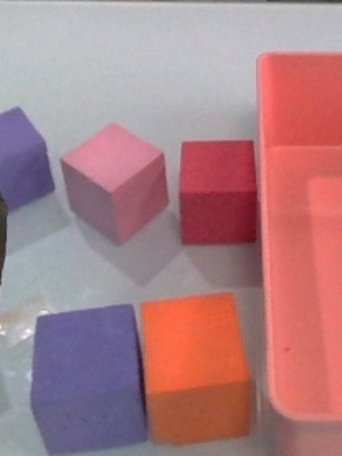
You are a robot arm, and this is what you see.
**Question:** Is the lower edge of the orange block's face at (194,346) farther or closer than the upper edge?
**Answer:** Closer.

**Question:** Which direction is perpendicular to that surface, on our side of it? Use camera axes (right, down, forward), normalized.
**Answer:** [-0.07, -0.63, -0.77]

